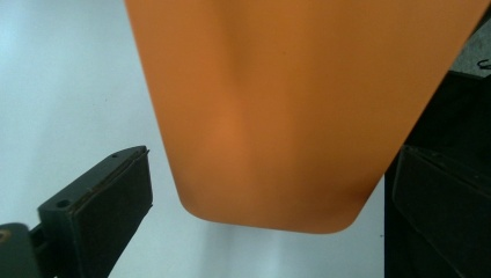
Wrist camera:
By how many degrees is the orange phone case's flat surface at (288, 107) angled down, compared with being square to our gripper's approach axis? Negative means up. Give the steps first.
Normal (right, down, forward): [-0.12, 0.68, -0.73]
Fingers: [0.00, -0.30, 0.95]
Result: 25
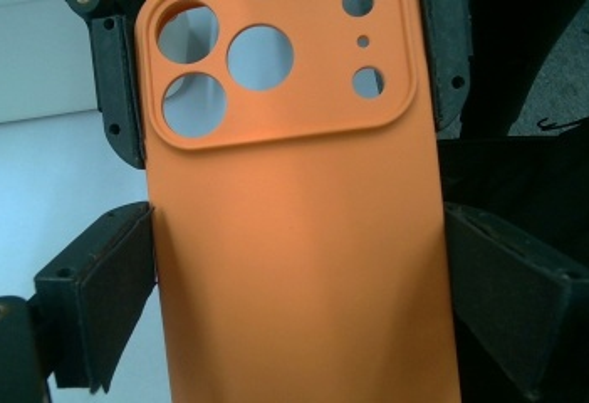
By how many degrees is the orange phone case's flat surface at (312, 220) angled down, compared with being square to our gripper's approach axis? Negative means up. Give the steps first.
Normal (right, down, forward): [0.04, 0.00, -1.00]
Fingers: [-0.10, -0.30, 0.95]
Result: -17
